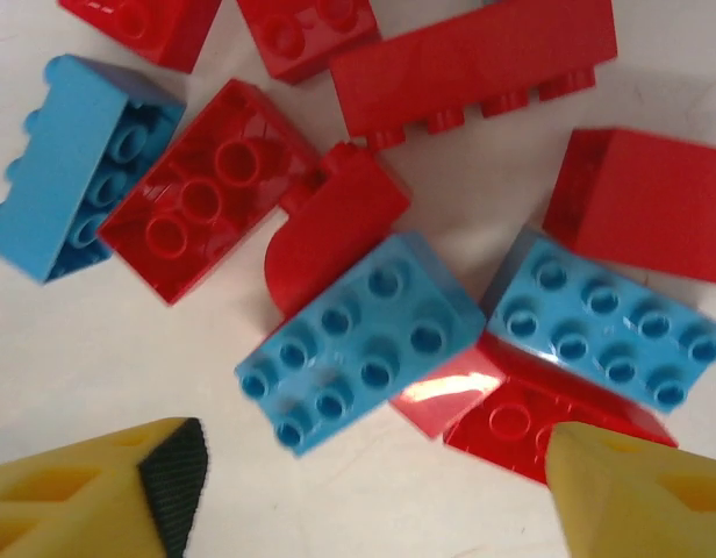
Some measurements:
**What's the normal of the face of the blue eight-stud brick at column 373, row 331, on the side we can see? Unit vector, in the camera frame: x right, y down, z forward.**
[-0.35, 0.21, -0.91]

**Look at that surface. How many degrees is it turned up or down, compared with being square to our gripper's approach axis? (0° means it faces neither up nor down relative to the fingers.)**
Up by 14°

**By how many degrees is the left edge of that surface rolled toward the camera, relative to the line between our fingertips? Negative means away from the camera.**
-19

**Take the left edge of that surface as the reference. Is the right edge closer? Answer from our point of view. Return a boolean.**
True

